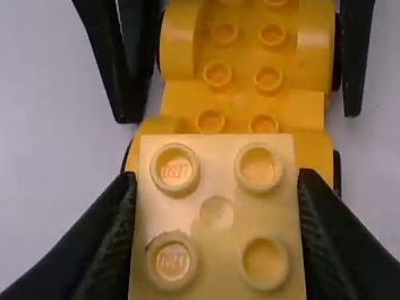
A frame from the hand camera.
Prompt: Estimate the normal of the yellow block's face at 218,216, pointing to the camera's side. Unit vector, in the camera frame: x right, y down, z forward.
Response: (-0.07, -0.31, -0.95)

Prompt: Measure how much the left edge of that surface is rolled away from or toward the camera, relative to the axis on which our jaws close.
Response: away by 2 degrees

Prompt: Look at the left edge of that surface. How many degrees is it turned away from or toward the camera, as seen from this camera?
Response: away by 2 degrees

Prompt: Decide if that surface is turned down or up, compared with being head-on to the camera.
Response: up

